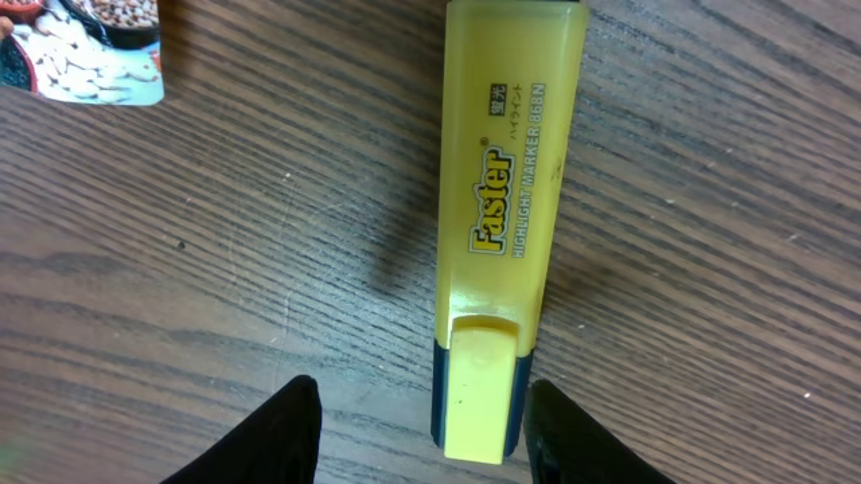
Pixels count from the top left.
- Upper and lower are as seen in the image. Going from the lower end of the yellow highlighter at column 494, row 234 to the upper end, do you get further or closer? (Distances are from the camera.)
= closer
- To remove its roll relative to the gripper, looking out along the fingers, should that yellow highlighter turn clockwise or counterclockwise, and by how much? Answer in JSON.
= {"turn": "CCW", "degrees": 2}
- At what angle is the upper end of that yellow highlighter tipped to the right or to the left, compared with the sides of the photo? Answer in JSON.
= {"direction": "right", "degrees": 6}
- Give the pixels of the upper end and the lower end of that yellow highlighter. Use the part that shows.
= column 519, row 0 and column 469, row 461
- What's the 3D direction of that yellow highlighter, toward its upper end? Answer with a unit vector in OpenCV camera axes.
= x=0.05, y=-0.93, z=-0.36
